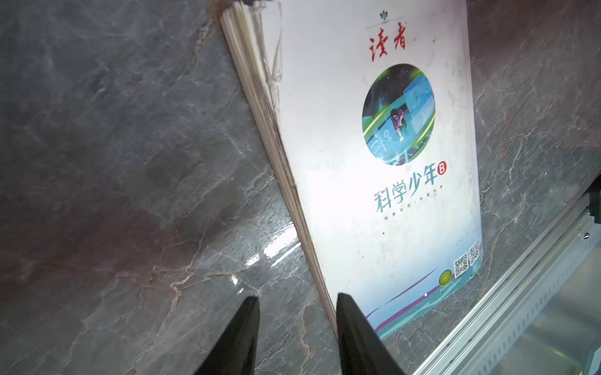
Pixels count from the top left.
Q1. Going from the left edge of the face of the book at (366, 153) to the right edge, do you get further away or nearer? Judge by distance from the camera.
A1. further away

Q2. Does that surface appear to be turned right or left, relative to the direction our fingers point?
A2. right

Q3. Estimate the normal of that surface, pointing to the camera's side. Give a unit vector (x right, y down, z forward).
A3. x=0.33, y=0.22, z=-0.92

